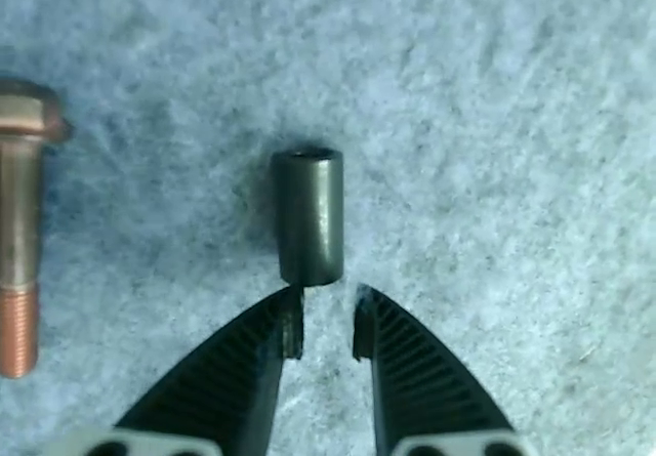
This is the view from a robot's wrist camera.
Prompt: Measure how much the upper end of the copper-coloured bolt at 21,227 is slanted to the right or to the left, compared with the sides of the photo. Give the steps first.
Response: Ends: upper 28,81; lower 16,377
Result: to the right by 2 deg

